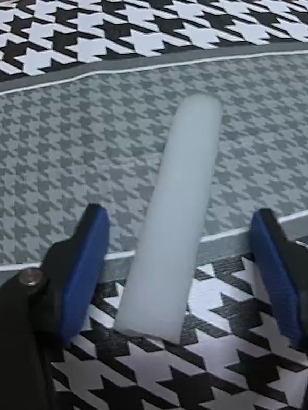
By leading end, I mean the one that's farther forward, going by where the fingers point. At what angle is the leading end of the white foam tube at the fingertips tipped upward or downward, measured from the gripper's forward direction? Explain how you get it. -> Ends: upper (202,94); lower (147,338)
Axis, lower to upper (right, down, forward): (0.23, -0.89, 0.39)
Fingers: (0.07, -0.47, 0.88)
Result: Up by 38°.
